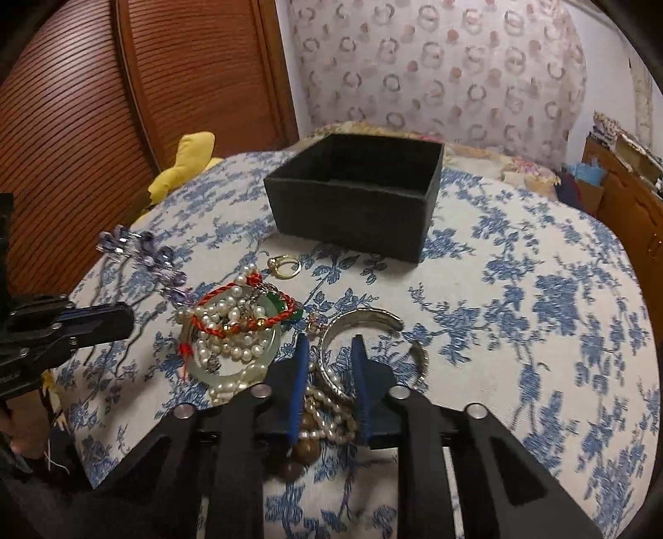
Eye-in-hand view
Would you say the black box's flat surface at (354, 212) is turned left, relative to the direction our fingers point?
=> yes
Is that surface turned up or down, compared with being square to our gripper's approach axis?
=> down
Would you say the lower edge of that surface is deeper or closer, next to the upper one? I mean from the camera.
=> deeper
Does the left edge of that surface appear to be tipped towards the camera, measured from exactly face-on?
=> no
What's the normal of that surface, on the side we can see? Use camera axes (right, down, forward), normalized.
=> (-0.43, 0.69, -0.58)
